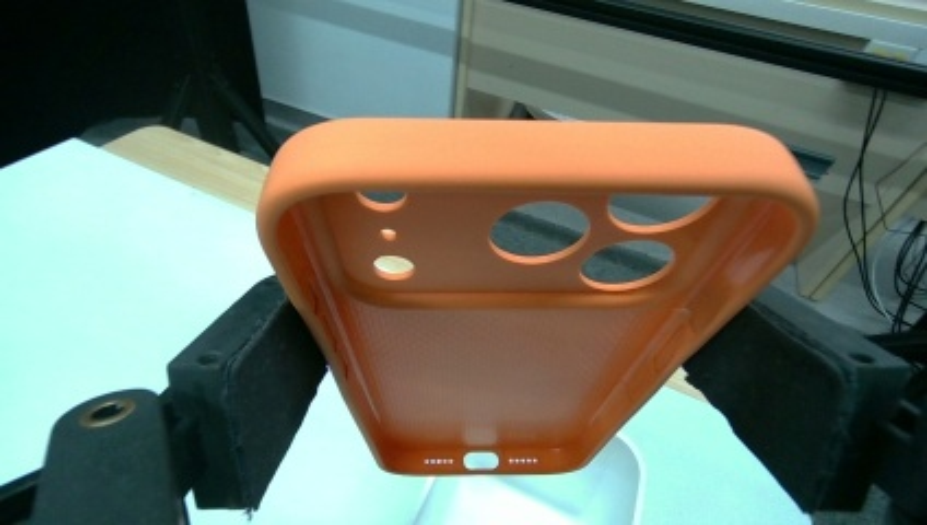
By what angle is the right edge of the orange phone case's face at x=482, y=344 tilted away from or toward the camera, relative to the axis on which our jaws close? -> 0 deg
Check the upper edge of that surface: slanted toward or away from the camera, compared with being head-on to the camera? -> toward
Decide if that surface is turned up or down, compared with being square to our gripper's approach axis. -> down
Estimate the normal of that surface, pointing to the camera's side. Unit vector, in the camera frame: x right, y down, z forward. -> [0.00, 0.77, -0.64]
